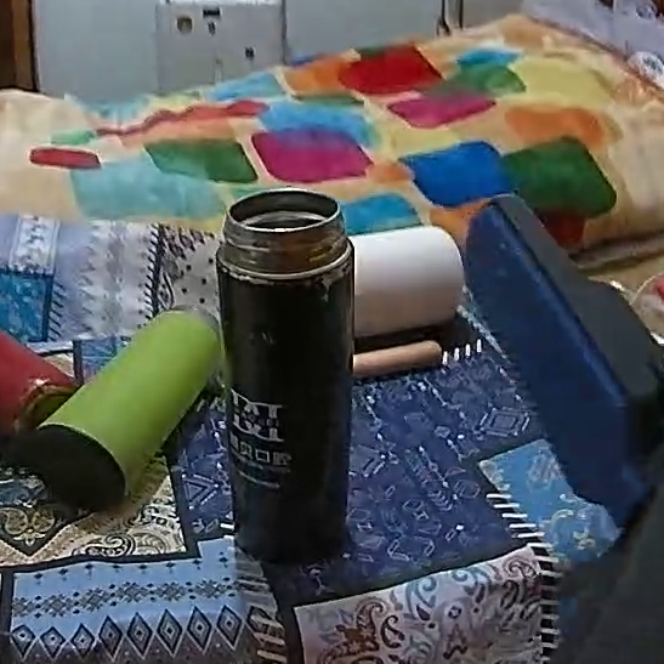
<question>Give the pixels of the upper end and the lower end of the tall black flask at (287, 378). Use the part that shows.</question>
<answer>(278, 189) and (292, 565)</answer>
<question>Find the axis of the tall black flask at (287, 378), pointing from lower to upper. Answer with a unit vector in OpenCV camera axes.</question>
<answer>x=-0.03, y=-0.88, z=-0.47</answer>
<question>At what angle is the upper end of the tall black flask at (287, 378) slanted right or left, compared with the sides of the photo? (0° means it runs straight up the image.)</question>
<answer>2 degrees left.</answer>
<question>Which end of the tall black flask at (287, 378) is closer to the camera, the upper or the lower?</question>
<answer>Upper.</answer>
